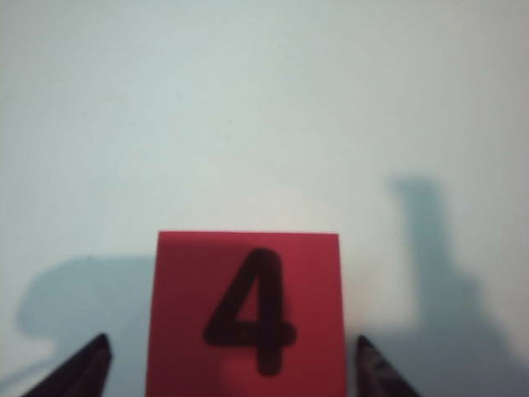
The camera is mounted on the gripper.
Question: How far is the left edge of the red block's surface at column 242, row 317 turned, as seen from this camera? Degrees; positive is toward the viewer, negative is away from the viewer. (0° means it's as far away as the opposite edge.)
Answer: 1

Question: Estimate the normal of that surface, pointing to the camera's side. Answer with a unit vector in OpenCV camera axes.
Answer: [0.08, -0.28, -0.96]

